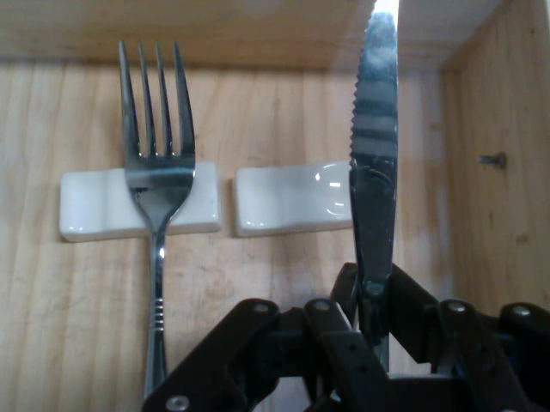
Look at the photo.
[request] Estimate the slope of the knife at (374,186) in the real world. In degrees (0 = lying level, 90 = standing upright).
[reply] 16 deg
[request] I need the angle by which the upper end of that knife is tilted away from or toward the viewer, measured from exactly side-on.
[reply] 2 deg away
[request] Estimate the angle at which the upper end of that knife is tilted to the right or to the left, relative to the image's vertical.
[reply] 1 deg right
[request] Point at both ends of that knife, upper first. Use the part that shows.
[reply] (379,0) and (371,367)
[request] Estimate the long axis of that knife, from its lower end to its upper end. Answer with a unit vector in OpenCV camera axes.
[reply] x=0.02, y=-1.00, z=-0.01
